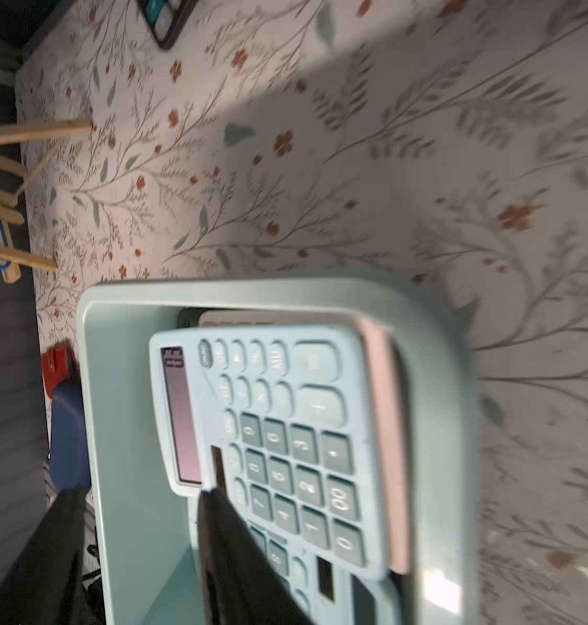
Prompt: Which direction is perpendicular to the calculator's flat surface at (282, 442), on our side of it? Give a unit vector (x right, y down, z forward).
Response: [-0.48, 0.16, -0.86]

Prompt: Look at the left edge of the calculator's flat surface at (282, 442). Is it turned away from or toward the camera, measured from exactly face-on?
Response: away from the camera

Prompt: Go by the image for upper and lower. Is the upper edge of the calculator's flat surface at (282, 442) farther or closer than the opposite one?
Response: closer

